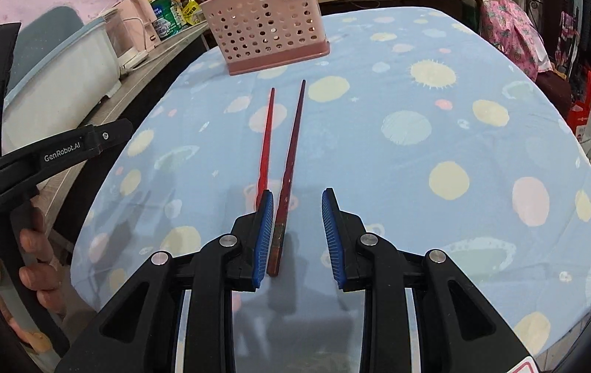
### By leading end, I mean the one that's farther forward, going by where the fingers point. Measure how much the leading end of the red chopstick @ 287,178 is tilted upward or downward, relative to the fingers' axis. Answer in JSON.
{"direction": "up", "degrees": 30}

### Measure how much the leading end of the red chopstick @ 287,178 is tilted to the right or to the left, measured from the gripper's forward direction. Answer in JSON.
{"direction": "right", "degrees": 7}

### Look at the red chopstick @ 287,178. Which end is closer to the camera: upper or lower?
lower

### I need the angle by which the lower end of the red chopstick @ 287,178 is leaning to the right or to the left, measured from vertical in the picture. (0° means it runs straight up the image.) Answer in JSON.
{"direction": "left", "degrees": 9}

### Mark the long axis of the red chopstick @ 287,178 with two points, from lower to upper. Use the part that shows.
272,276 and 303,80

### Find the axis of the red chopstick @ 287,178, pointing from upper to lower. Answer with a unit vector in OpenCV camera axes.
(-0.11, 0.83, -0.55)

